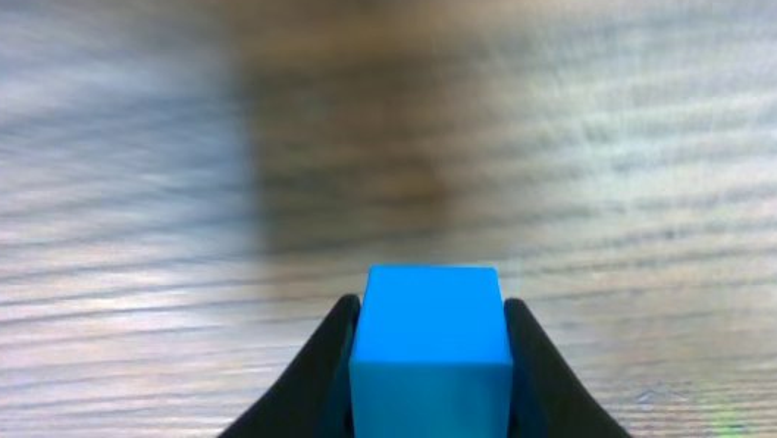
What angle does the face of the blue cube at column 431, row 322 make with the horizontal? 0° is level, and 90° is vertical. 86°
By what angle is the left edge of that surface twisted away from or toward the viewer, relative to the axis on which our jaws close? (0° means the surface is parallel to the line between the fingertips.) Toward the viewer by 1°
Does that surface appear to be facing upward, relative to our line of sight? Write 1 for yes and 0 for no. 1
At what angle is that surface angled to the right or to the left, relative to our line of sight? To the right by 3°
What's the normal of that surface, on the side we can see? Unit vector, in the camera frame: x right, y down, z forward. (-0.01, -0.85, -0.52)
